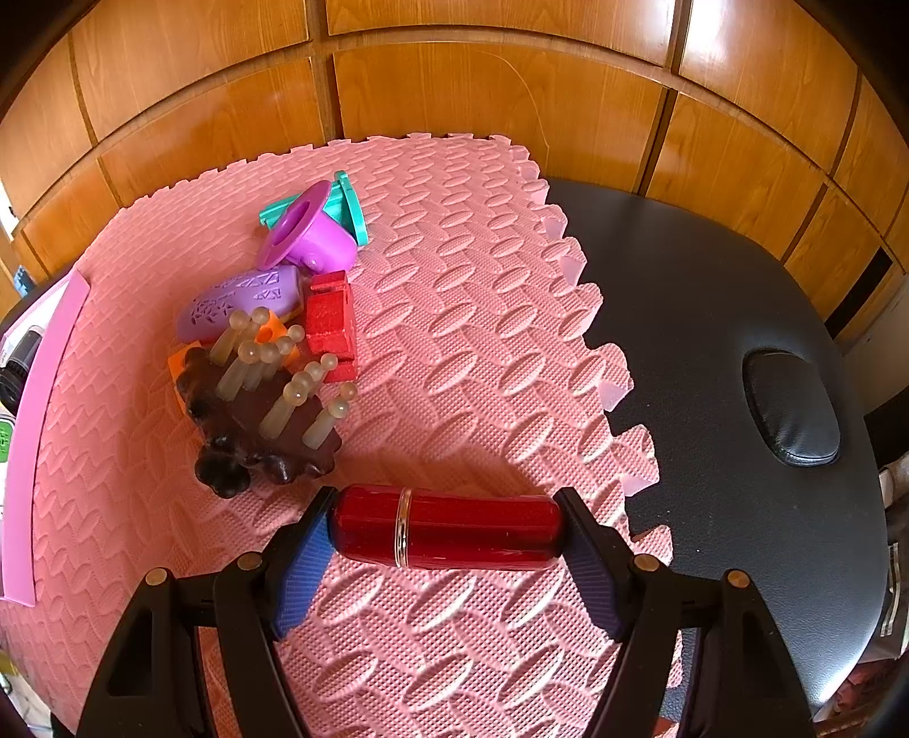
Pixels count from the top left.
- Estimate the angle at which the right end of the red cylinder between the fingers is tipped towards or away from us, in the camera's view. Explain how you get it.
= Ends: right (561, 539); left (329, 516)
Axis, left to right (right, down, forward): (1.00, 0.09, -0.03)
Result: 0°
